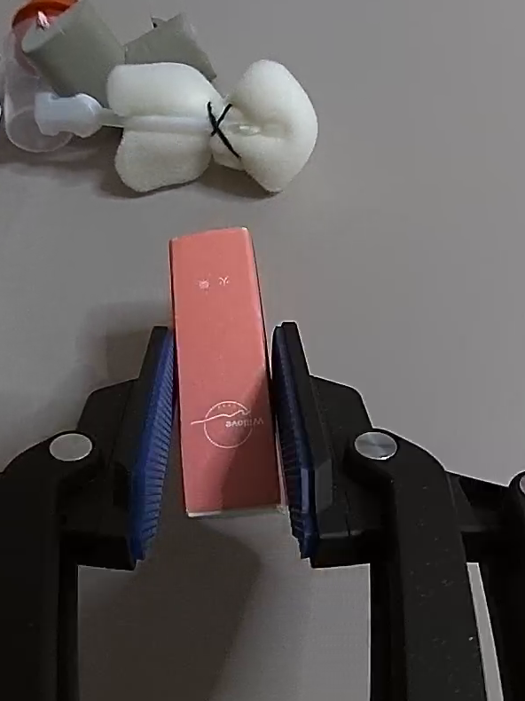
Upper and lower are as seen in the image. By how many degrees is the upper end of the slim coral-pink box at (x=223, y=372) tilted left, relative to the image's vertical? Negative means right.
2

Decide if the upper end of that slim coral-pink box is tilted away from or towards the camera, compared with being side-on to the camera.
away

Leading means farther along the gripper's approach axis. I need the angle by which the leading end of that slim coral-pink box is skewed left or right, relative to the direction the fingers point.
left by 3°

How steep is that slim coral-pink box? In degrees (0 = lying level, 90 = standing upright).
3°

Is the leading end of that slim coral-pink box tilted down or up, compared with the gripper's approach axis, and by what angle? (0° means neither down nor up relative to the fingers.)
up by 36°

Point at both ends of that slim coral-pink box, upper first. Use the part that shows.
(x=218, y=229) and (x=228, y=514)

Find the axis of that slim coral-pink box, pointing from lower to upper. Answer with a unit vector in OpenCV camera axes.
x=-0.07, y=-0.91, z=0.40

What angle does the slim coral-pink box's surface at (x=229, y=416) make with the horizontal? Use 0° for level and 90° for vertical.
10°

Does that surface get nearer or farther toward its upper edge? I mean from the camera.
farther

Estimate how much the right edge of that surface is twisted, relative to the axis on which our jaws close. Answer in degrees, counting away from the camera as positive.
-7

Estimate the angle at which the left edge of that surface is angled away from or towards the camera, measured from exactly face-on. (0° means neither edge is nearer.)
away by 7°

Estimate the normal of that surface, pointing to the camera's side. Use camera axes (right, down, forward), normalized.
x=-0.06, y=-0.38, z=-0.92

